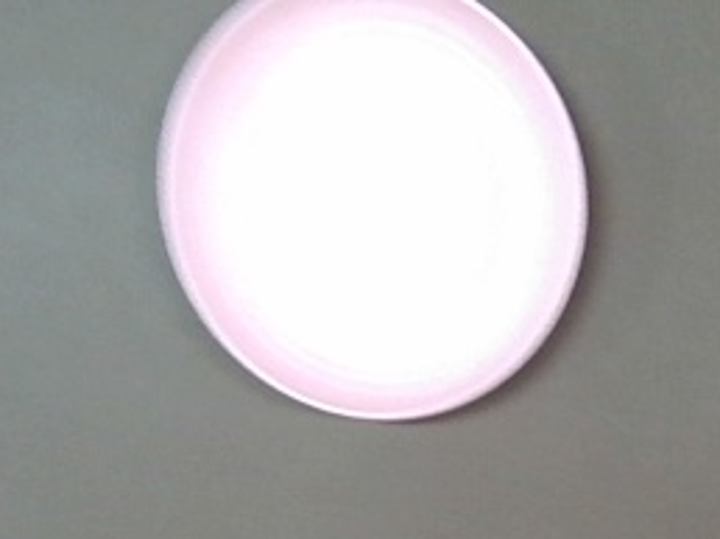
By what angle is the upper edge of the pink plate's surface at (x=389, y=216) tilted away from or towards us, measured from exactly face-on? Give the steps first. Normal (right, down, forward): x=-0.18, y=-0.07, z=-0.98
Result: 7 degrees away
